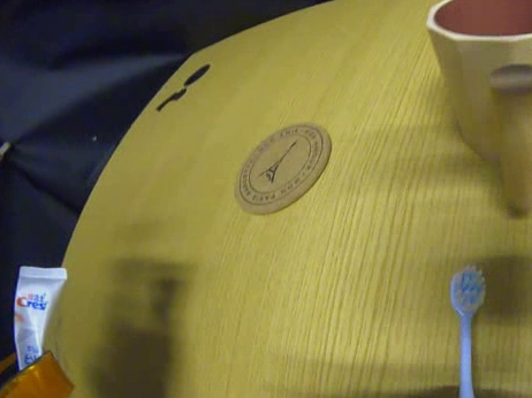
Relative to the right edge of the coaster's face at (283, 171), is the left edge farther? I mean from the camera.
Yes.

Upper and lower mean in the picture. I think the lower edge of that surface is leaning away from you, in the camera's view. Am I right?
No.

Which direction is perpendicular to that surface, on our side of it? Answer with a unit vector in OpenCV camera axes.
(-0.62, -0.49, -0.61)

